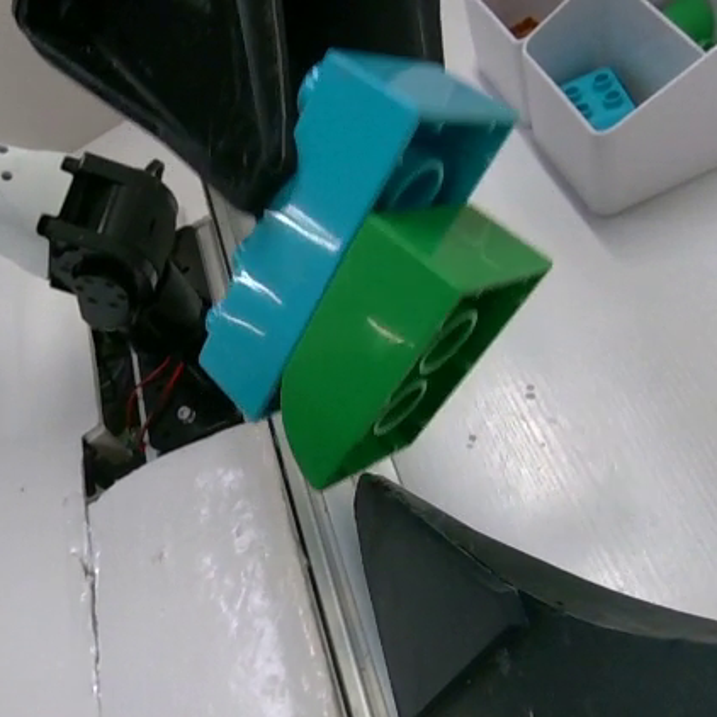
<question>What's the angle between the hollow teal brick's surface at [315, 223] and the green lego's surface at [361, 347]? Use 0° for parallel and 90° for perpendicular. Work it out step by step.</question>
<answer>Normal (right, down, forward): x=-0.57, y=0.18, z=-0.80
Other normal: x=-0.60, y=0.19, z=-0.78
Result: 2°</answer>
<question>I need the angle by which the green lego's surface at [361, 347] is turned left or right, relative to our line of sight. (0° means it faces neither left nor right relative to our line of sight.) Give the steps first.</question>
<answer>Normal (right, down, forward): x=-0.60, y=0.19, z=-0.78
Result: 37° left</answer>
